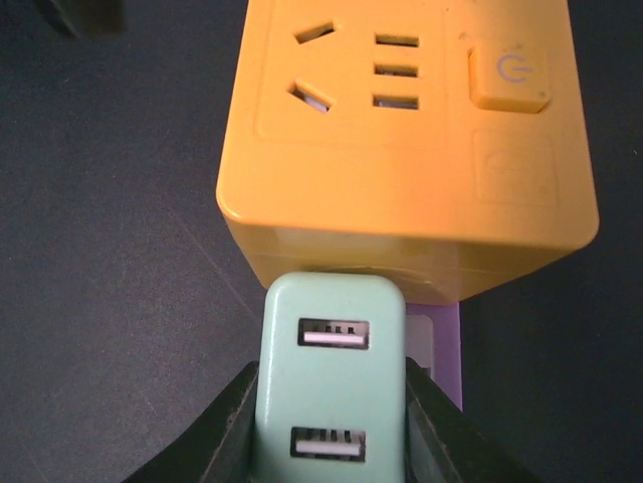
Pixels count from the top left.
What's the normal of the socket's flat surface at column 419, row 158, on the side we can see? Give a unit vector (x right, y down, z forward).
(0.00, -0.27, -0.96)
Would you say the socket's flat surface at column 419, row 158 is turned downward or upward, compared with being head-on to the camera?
up
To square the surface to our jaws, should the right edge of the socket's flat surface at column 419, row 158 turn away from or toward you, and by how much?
turn it toward me by 1 degree
